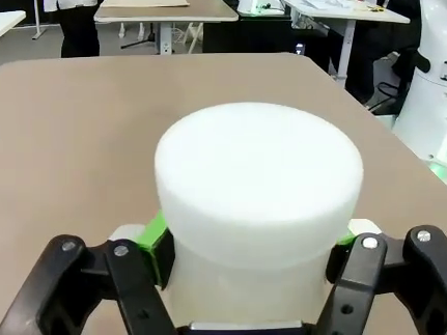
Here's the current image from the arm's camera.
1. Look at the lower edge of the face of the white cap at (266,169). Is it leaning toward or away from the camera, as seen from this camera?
Toward the camera
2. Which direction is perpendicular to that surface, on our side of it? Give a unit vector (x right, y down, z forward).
(-0.03, -0.77, -0.64)
